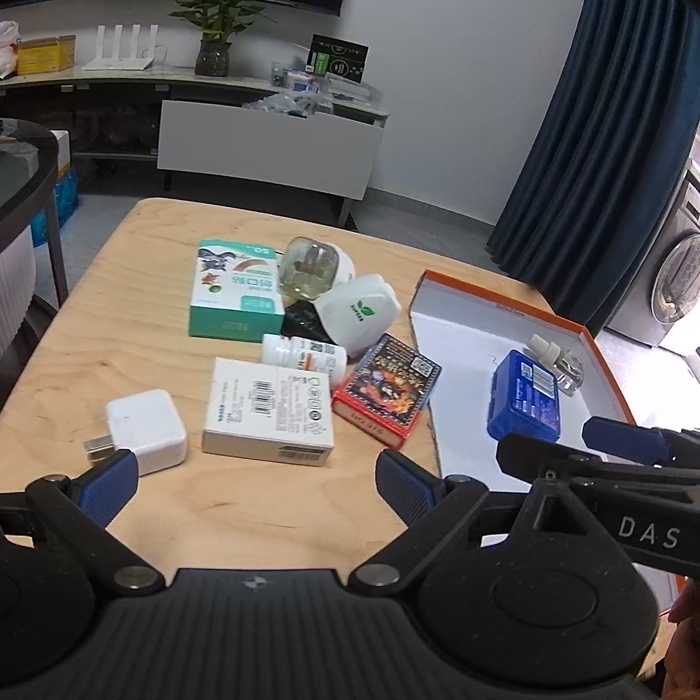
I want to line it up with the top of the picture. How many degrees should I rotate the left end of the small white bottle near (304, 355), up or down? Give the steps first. Ends: left (261, 347); right (347, 363)
Result: turn it down by 11 degrees
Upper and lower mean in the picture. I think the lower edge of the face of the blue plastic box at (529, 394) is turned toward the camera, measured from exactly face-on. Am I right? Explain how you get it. Normal (right, down, forward): (0.29, -0.72, -0.63)
Result: yes
